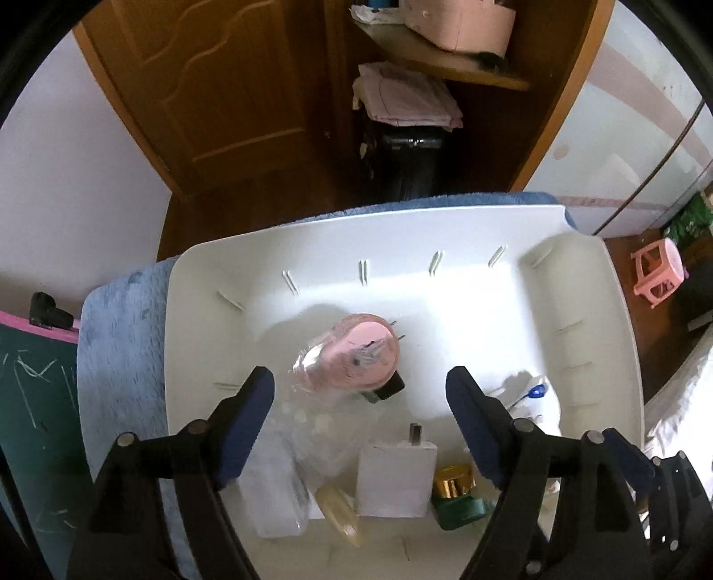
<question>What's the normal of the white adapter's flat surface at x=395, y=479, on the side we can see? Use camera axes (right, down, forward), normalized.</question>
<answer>(-0.02, -0.36, -0.93)</answer>
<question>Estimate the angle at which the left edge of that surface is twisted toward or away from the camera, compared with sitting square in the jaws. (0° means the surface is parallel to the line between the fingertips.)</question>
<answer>away from the camera by 2°</answer>
